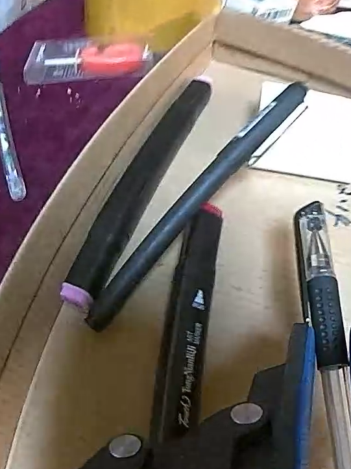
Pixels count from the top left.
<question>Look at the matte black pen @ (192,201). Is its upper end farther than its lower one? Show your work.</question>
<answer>Ends: upper (304,85); lower (90,326)
Axis, lower to upper (right, down, forward): [0.65, -0.74, 0.15]
Result: Yes</answer>
